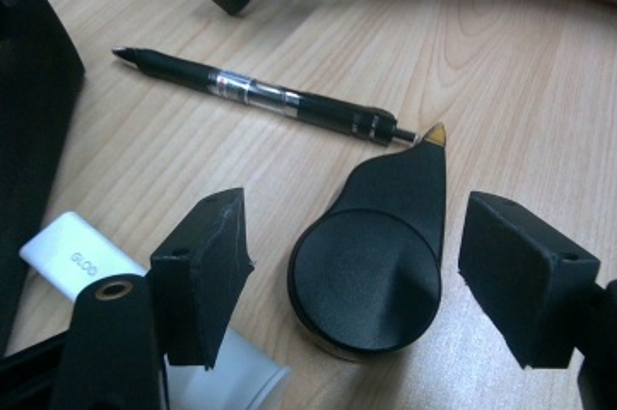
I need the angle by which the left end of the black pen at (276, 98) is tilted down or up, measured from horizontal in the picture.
15 degrees up
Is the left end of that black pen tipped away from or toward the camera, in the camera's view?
away from the camera
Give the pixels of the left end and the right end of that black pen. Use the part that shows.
(113, 53) and (418, 137)
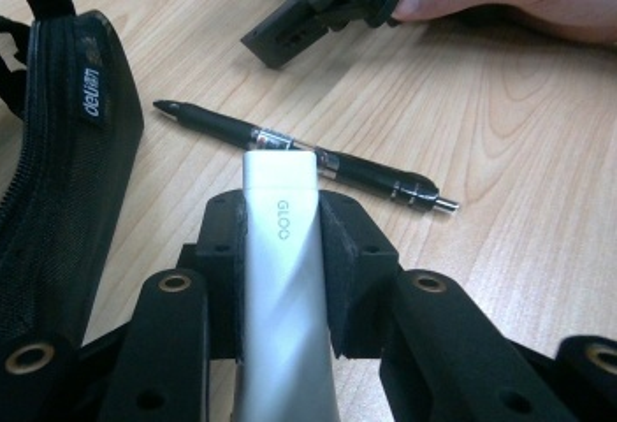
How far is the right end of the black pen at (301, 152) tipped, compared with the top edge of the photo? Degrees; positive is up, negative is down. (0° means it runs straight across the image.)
-19
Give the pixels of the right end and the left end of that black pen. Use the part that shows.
(459, 205) and (153, 102)
